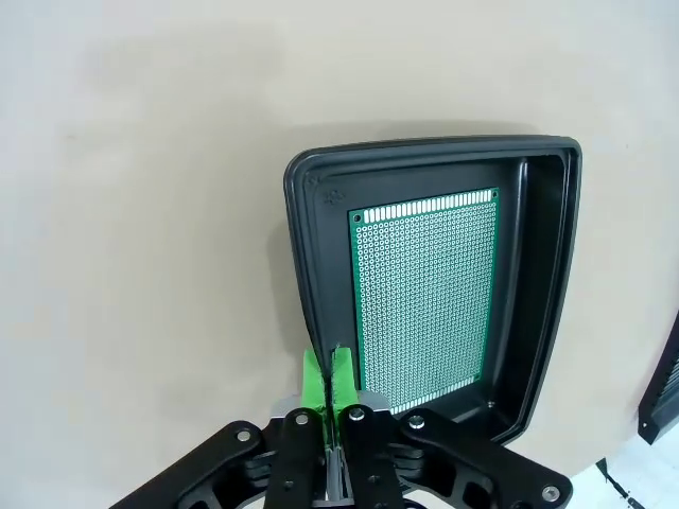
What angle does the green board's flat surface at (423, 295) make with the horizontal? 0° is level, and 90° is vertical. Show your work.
Normal (right, down, forward): x=0.29, y=0.35, z=-0.89
Up: x=0.25, y=0.34, z=-0.91
Result: 3°
